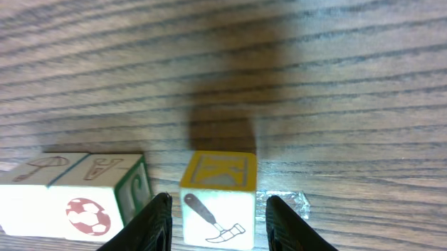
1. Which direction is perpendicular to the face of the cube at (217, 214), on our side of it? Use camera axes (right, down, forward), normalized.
x=-0.13, y=0.30, z=-0.94
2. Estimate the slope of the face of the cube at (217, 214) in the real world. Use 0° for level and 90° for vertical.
5 degrees
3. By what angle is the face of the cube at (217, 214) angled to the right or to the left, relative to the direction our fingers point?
6 degrees left
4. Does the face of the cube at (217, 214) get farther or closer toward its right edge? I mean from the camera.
closer
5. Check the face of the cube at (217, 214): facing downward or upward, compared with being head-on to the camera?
down
